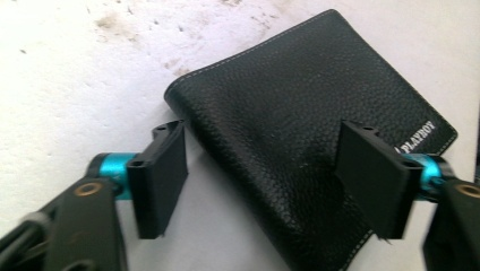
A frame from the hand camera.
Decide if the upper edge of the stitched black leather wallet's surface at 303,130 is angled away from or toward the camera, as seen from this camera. away
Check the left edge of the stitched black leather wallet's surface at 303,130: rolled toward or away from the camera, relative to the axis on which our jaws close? toward
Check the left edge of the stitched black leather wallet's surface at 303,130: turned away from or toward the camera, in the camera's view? toward
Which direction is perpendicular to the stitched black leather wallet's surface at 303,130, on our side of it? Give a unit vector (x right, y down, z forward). [0.22, -0.39, -0.89]
